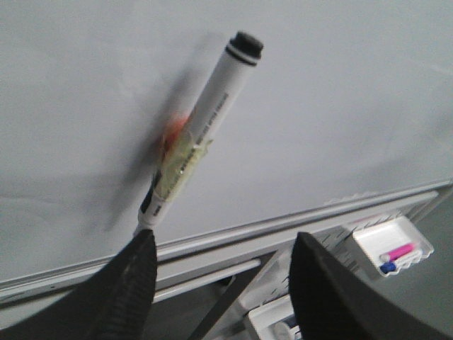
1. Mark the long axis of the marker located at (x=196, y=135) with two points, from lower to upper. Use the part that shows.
(x=140, y=234) and (x=252, y=36)
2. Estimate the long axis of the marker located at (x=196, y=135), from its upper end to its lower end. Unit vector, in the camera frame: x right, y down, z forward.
[-0.48, 0.73, 0.50]
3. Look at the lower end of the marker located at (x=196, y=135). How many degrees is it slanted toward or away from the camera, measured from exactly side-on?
away from the camera by 31°
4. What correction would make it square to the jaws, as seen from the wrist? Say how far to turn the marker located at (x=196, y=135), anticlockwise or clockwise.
turn it anticlockwise by 26°
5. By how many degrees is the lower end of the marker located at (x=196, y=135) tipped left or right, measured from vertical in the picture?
left by 29°
